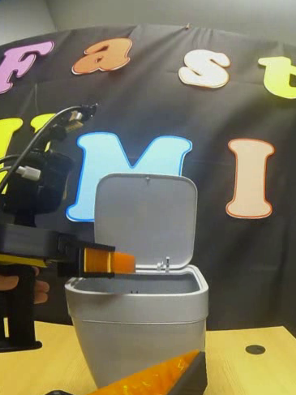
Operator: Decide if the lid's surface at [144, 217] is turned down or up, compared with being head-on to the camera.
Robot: down
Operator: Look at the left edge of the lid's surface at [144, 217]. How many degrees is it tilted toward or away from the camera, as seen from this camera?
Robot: away by 1 degree
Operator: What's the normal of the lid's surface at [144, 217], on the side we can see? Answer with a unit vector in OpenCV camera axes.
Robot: [0.00, 0.07, -1.00]
